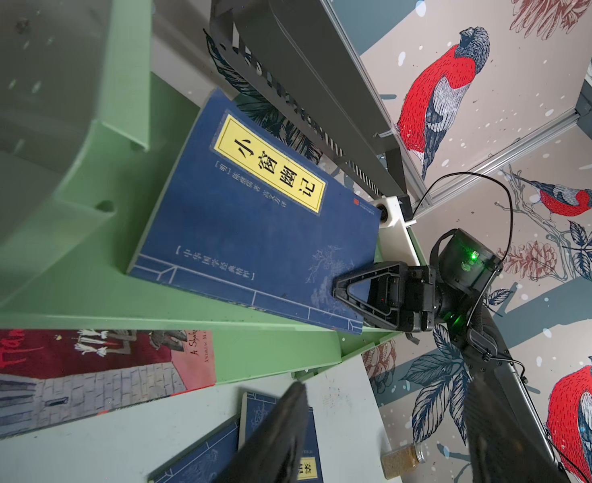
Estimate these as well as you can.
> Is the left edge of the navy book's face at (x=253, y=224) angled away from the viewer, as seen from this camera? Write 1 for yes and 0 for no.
0
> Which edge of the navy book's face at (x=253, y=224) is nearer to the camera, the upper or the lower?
Lower
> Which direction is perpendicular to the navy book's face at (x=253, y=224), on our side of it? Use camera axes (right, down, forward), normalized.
[0.56, -0.10, -0.83]
